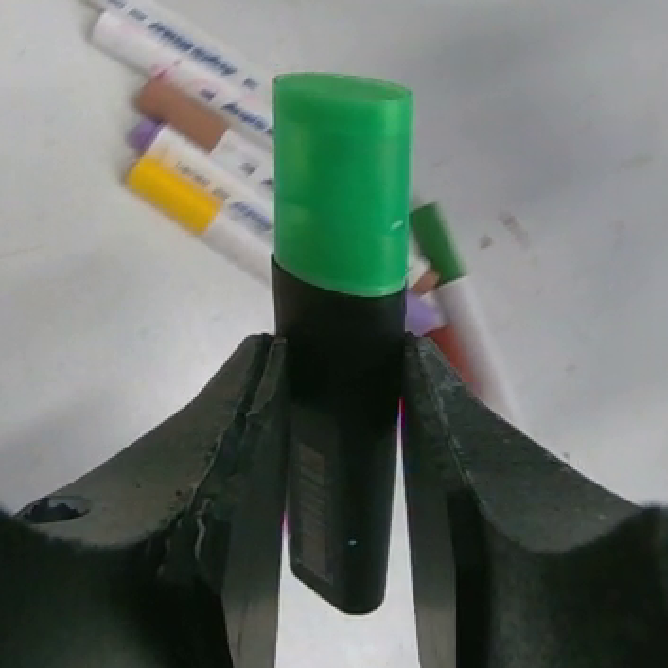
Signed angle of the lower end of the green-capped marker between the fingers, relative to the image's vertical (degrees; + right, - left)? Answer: -1
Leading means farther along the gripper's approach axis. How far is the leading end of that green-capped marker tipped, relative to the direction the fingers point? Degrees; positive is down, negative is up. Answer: -63
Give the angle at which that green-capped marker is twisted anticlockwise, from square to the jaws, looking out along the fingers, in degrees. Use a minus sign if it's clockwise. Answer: -2
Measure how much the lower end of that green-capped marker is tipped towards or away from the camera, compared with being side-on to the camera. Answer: 32 degrees away
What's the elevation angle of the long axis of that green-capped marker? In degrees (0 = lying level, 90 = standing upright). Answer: 37 degrees
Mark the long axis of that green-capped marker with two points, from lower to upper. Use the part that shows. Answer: <335, 612> and <348, 74>
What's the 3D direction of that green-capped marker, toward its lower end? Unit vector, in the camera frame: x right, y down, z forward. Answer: [-0.01, 0.88, 0.48]
